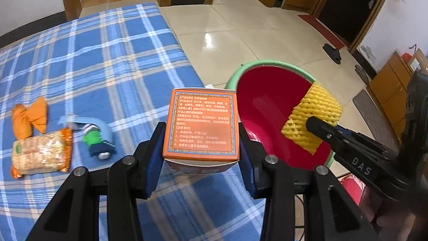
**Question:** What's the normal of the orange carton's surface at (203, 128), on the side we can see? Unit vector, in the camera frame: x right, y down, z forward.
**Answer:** (0.12, -0.40, -0.91)

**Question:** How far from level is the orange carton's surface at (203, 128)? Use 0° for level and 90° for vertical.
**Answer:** 6 degrees

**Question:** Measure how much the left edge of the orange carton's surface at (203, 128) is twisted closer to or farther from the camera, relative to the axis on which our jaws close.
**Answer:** 3 degrees closer

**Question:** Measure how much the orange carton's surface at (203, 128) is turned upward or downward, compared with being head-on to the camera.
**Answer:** 21 degrees up

